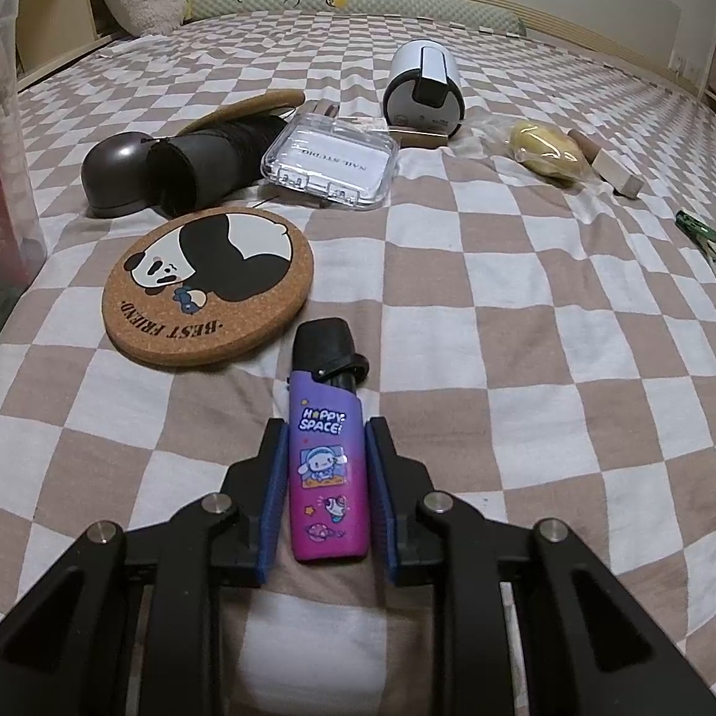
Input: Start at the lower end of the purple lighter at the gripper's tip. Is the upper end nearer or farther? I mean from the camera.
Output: farther
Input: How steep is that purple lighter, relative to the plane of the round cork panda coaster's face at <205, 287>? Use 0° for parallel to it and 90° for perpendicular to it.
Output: 3 degrees
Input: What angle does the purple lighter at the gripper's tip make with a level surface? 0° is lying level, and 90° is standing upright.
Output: 0 degrees
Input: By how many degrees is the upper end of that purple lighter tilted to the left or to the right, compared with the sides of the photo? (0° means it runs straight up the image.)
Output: 0 degrees
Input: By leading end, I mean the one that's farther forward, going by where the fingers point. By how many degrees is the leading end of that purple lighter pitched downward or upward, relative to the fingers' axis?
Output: up by 37 degrees
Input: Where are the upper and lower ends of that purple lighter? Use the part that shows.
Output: <325, 319> and <326, 560>
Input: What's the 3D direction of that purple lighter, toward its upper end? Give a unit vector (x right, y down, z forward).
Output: (-0.05, -0.83, 0.56)
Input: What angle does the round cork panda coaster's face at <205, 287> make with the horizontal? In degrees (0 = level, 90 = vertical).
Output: 3 degrees
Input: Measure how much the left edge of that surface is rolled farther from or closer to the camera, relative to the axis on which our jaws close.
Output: farther by 4 degrees
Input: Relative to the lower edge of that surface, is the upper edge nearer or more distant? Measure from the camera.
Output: more distant
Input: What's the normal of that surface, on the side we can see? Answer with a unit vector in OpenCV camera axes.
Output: (0.02, -0.59, -0.80)
